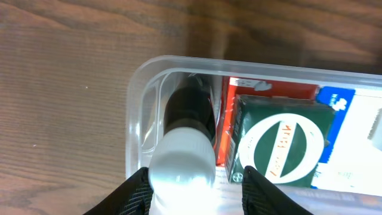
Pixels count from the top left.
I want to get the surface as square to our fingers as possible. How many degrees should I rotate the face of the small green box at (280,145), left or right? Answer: turn it 1° right
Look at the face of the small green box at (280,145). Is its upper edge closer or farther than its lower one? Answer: closer
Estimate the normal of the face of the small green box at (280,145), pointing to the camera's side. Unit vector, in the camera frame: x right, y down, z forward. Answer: (-0.03, 0.33, -0.94)
